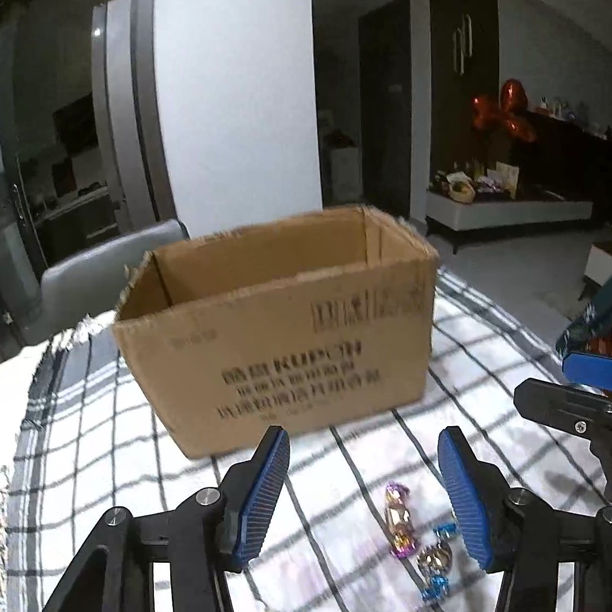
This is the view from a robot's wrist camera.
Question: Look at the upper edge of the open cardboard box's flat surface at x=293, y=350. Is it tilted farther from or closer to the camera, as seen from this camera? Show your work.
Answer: Normal (right, down, forward): x=0.19, y=0.51, z=-0.84
Result: Closer.

